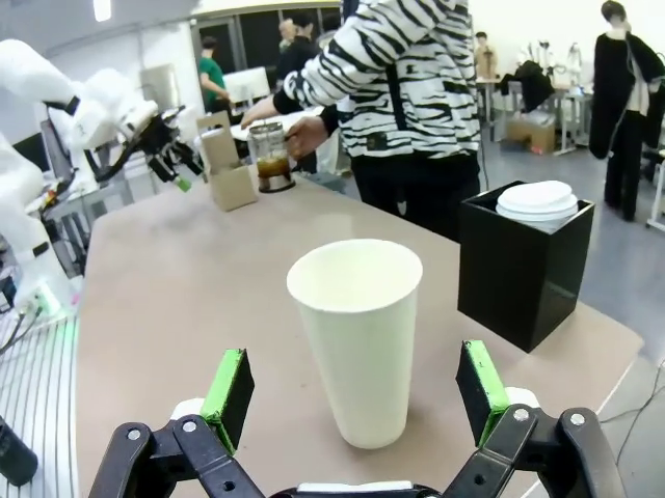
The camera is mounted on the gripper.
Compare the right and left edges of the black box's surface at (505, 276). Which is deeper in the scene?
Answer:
the left edge
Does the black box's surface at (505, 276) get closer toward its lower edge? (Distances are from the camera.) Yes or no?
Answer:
no
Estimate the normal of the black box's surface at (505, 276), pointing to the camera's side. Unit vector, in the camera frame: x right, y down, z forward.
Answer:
[-0.84, 0.35, -0.41]
